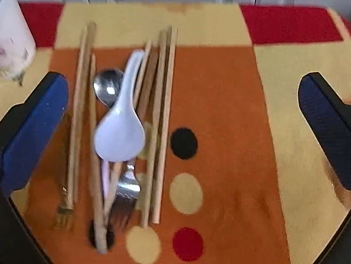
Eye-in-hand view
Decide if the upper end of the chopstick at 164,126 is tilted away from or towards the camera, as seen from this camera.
away
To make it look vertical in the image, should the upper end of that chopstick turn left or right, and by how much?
turn it left by 5 degrees
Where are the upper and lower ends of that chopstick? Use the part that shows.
174,26 and 155,223
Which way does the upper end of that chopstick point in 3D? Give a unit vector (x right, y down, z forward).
(0.07, -0.95, 0.29)
